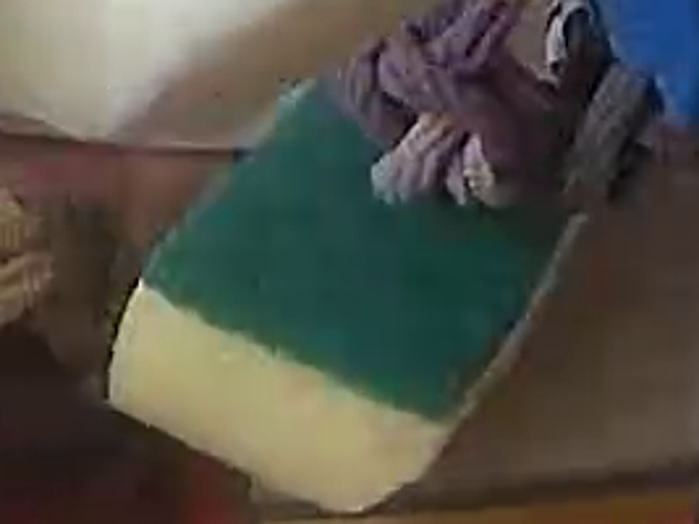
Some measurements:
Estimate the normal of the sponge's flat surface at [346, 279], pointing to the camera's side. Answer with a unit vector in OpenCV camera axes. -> x=0.15, y=-0.57, z=-0.81
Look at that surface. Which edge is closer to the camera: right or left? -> Left
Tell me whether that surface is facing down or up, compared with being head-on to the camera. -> Up
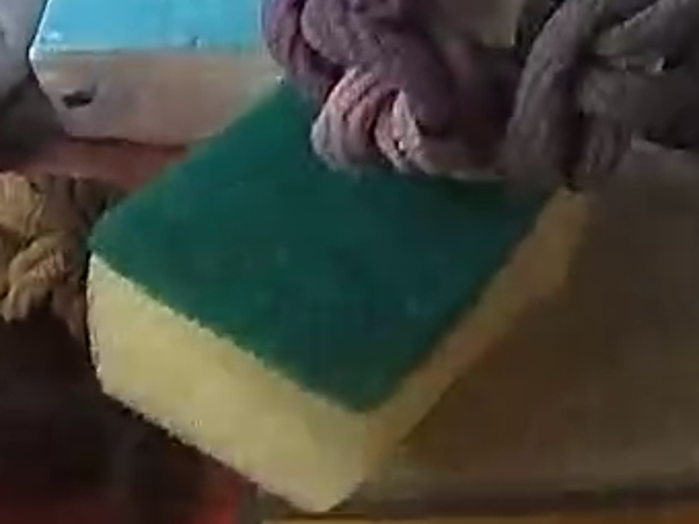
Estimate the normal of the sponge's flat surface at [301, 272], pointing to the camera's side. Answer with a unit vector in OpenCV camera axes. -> x=0.01, y=-0.56, z=-0.83
